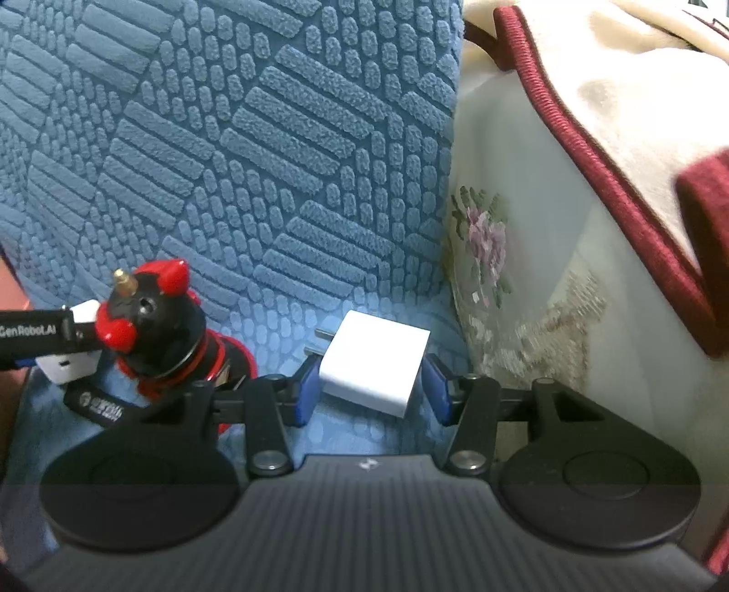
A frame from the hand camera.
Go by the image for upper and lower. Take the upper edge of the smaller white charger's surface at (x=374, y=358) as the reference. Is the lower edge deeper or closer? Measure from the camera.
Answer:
Closer
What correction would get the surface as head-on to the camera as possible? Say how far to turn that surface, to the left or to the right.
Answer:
Turn it 1 degree to the right
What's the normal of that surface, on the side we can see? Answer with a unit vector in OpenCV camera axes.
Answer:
(-0.04, -0.66, -0.75)
